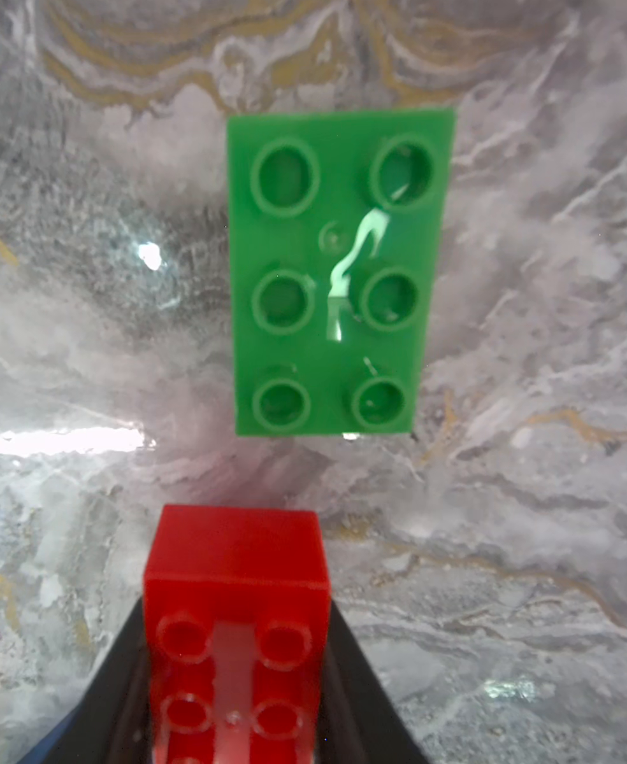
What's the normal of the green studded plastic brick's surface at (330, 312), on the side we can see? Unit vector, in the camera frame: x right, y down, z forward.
x=0.13, y=0.38, z=-0.92
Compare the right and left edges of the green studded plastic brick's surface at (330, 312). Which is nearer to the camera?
left
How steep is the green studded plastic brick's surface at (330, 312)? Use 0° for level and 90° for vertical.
3°
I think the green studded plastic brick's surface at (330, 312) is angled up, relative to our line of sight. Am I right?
no
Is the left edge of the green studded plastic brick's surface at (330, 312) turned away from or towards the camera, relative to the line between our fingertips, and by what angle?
2° away
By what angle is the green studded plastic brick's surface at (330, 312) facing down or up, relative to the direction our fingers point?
5° up
